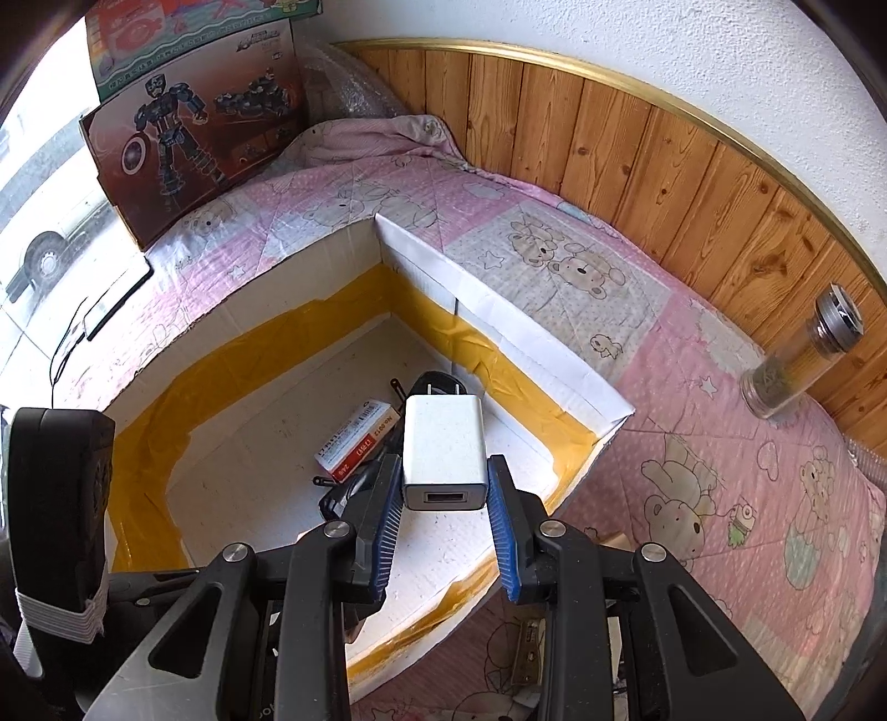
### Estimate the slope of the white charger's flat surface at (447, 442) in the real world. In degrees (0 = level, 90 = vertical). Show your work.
Normal (right, down, forward): [0.01, -0.76, -0.65]
Up: [0.01, -0.53, -0.85]
Result: 17 deg

